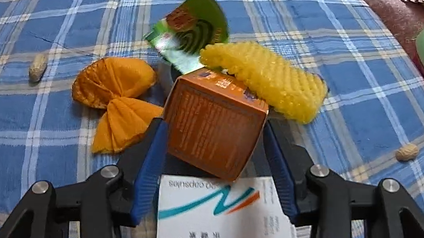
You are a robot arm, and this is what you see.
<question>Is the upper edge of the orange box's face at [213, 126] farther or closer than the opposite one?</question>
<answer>Closer</answer>
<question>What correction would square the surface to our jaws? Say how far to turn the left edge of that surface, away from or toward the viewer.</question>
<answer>Turn it toward the viewer by 11 degrees</answer>
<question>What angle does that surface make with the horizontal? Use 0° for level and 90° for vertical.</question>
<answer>48 degrees</answer>
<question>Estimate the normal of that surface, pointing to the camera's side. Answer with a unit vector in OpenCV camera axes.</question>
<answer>x=-0.20, y=0.28, z=-0.94</answer>
